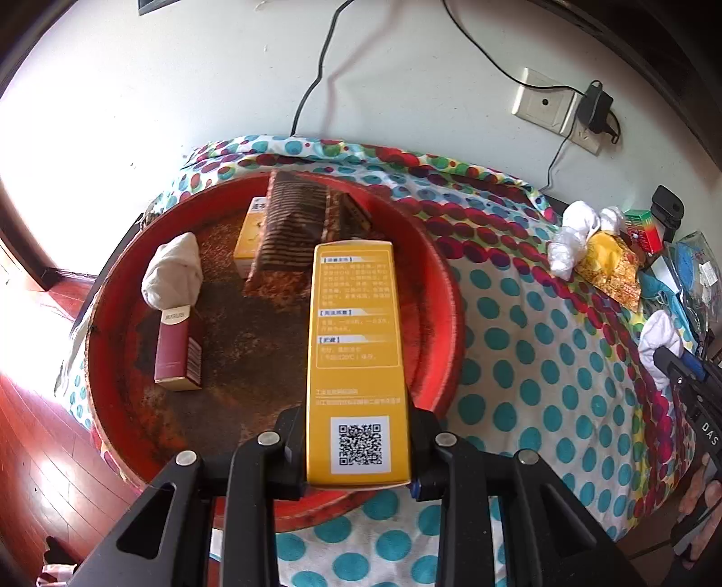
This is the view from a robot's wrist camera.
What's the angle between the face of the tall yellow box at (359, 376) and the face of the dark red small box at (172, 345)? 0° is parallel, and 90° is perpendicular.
5 degrees.
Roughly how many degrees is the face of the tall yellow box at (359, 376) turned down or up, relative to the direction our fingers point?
Up by 42 degrees.
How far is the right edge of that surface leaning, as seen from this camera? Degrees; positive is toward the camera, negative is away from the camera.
-1
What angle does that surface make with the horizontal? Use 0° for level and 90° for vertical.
5 degrees.
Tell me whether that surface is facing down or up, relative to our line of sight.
Up.
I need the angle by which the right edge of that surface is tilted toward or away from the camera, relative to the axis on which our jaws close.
0 degrees.
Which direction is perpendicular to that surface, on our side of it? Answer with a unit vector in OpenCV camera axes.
[0.03, -0.50, -0.86]
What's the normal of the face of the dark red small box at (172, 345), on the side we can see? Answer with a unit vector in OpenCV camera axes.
[0.07, -0.56, -0.82]
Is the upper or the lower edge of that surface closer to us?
Lower.
